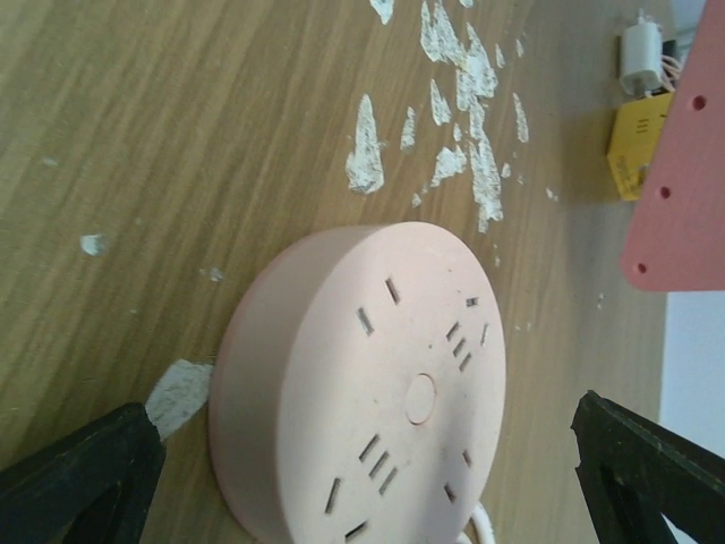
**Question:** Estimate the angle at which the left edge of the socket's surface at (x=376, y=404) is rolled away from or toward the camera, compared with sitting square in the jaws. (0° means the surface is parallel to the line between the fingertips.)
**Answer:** Toward the camera by 46 degrees

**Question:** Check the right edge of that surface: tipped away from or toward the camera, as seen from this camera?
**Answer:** Away from the camera

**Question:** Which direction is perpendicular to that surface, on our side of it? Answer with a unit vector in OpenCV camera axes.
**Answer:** x=0.72, y=-0.01, z=-0.70

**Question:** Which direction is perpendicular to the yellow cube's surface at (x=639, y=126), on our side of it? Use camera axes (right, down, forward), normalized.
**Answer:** x=-0.61, y=-0.56, z=-0.56

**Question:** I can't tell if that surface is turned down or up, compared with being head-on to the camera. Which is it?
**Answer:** Up

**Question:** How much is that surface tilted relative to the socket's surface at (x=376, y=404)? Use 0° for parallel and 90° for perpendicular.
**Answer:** 88 degrees

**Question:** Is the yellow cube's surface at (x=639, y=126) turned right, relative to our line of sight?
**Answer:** Nope

